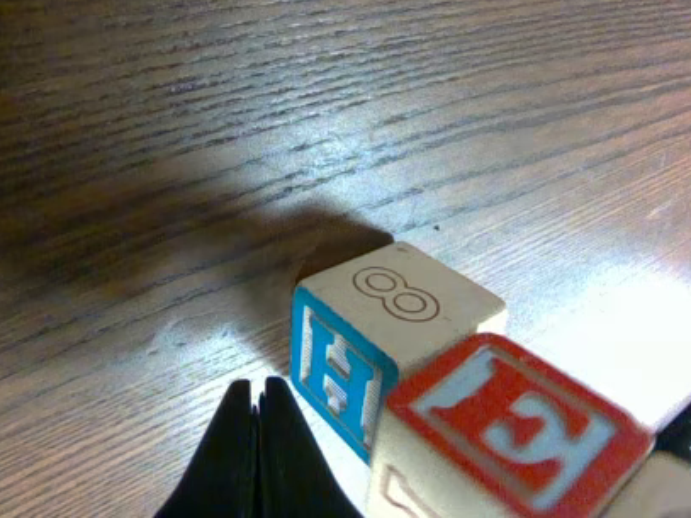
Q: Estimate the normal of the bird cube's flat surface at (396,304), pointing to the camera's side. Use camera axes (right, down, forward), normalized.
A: (0.09, -0.83, -0.56)
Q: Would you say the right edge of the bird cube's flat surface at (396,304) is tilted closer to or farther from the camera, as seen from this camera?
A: farther
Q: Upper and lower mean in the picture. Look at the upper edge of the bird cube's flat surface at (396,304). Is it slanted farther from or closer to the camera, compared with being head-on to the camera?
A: farther
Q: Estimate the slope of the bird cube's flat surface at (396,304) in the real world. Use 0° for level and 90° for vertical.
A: 88°
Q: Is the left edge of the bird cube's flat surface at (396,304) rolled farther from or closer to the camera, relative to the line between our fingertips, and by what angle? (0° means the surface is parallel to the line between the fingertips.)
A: 0°
